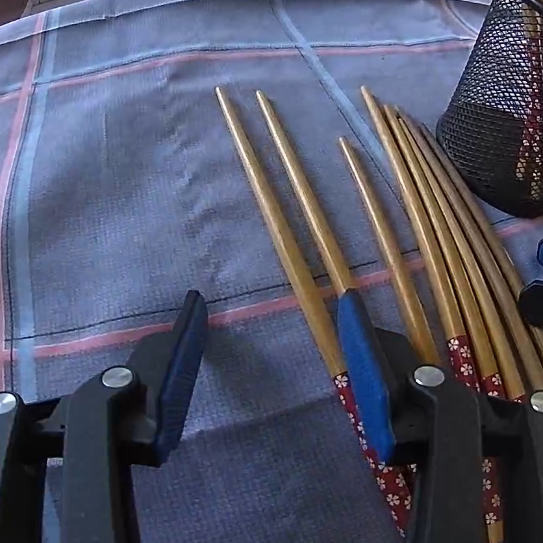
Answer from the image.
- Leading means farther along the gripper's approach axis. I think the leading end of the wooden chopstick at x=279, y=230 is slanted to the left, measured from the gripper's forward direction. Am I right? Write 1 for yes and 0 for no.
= 1
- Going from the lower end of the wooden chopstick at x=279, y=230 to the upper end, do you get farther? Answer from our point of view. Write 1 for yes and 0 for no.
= 1
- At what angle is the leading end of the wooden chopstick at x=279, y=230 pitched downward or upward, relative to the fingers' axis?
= 38° upward
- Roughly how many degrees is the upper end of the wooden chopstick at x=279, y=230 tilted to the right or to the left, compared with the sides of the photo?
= 23° to the left
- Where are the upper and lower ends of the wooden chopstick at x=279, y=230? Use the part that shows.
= x=218, y=87 and x=341, y=373
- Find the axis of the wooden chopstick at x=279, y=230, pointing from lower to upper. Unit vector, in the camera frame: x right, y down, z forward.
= (-0.33, -0.85, 0.42)
